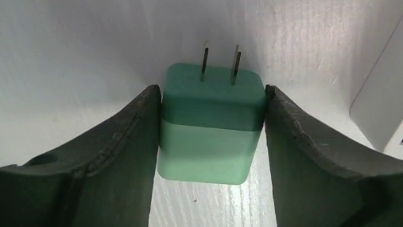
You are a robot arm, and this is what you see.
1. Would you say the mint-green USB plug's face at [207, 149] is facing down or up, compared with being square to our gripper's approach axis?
up
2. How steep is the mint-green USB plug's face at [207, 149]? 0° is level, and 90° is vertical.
4°
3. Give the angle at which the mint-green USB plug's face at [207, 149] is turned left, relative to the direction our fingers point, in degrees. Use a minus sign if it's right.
-3
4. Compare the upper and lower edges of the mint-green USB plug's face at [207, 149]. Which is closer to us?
upper
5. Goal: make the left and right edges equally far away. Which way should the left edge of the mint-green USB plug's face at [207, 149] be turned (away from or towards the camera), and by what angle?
turn it away from the camera by 2°
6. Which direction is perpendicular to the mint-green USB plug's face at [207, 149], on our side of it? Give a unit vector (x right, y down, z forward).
x=0.01, y=0.62, z=-0.79
